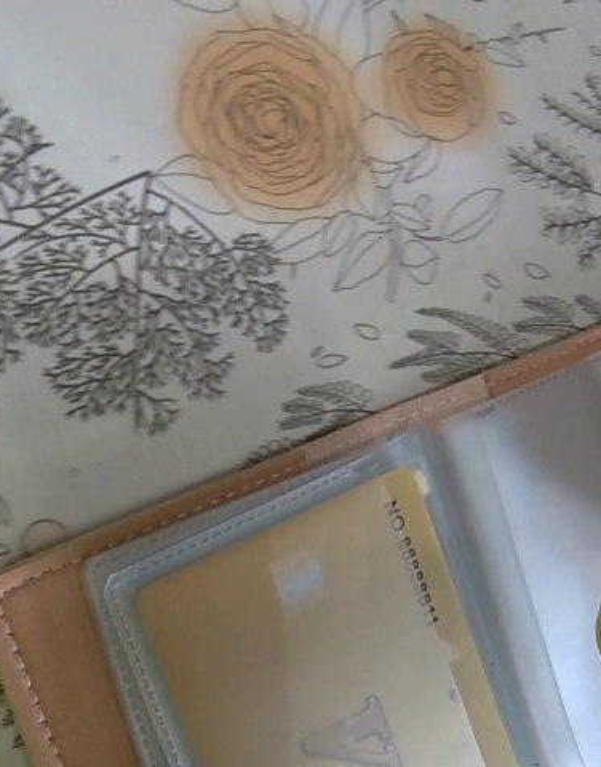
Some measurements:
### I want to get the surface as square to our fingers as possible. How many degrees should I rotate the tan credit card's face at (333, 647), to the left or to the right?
turn it 23° to the left

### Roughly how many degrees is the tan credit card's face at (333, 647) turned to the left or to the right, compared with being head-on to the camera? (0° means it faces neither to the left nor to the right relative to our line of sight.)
25° to the right

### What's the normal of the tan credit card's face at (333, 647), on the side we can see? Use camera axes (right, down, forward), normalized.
(0.37, -0.09, -0.93)

